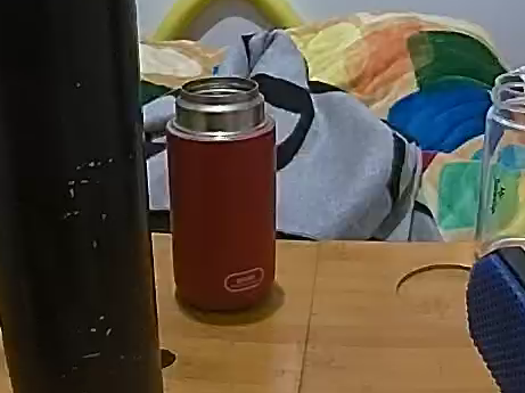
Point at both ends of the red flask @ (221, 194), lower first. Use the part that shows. (219, 311) and (223, 77)
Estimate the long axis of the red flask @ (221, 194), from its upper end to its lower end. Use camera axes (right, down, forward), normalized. (-0.03, 0.95, 0.33)
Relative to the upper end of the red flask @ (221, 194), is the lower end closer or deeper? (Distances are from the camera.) Deeper.
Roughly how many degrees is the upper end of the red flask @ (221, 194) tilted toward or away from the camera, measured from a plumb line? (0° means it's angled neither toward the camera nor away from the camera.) Away from the camera by 4°.
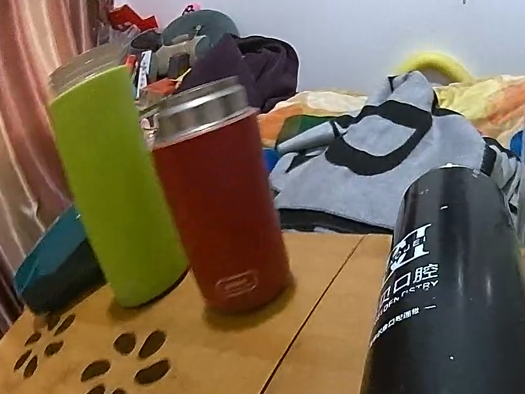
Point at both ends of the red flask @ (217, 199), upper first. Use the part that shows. (191, 88) and (255, 309)
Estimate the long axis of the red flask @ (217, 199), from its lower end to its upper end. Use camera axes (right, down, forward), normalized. (-0.27, -0.92, -0.27)
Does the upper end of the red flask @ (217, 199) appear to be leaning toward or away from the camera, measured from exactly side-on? Toward the camera.
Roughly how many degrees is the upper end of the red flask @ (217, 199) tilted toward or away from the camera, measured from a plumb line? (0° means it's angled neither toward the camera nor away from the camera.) Away from the camera by 4°.
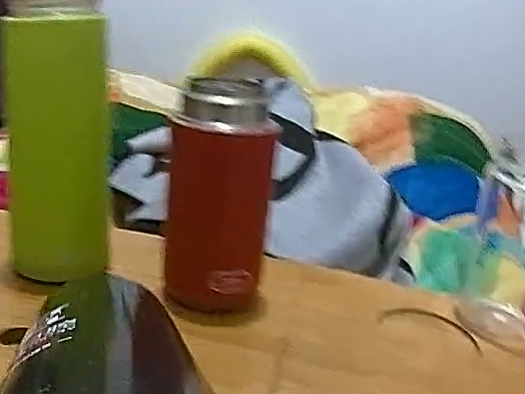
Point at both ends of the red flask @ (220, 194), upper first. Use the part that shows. (232, 78) and (206, 311)
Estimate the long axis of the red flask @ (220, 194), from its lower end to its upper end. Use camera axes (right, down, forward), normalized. (0.14, -0.96, -0.25)
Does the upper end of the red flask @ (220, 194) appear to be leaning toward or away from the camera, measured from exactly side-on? Toward the camera.
